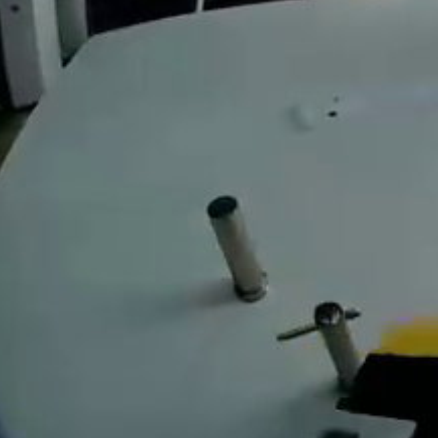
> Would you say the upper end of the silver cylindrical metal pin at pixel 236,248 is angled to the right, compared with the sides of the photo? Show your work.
Ends: upper 218,197; lower 258,298
Result: No.
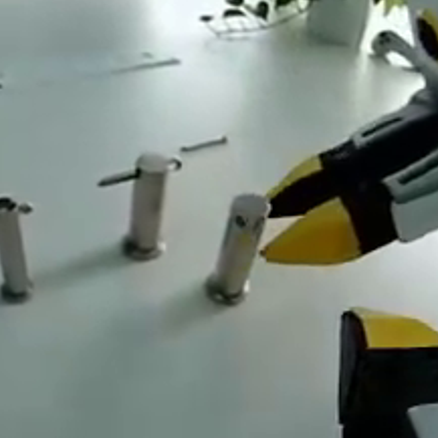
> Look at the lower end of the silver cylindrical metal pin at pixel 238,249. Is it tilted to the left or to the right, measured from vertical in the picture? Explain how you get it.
Ends: lower 221,303; upper 253,194
Result: To the left.
